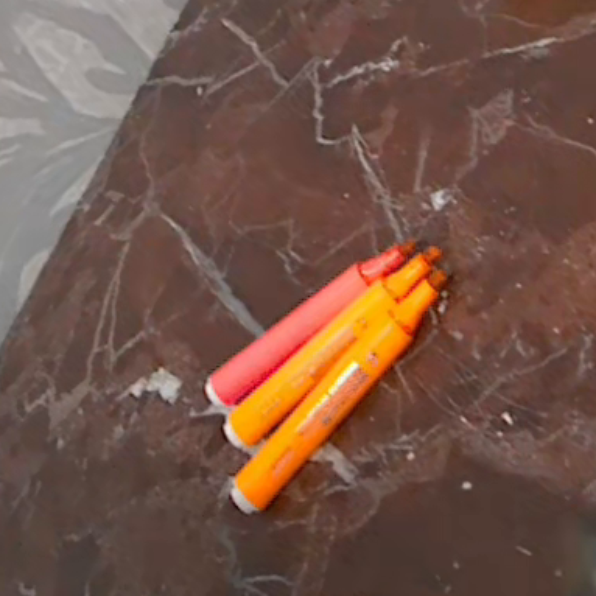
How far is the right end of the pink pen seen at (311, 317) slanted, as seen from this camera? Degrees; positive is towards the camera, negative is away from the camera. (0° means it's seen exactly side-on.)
27
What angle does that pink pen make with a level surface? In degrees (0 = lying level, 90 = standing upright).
0°
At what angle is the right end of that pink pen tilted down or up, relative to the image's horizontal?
39° up
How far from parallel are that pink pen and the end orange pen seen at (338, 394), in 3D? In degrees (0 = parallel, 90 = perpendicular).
15°
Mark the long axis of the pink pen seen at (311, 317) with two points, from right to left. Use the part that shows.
(409, 237) and (210, 399)
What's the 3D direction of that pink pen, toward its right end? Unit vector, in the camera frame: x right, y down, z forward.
x=0.71, y=-0.53, z=-0.45
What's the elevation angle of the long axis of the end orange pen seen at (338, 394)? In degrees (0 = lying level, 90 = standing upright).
1°
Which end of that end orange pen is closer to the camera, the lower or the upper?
upper
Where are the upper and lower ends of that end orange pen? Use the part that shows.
(435, 287) and (236, 506)
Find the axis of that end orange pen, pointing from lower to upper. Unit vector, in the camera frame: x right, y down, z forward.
x=0.69, y=-0.69, z=-0.24
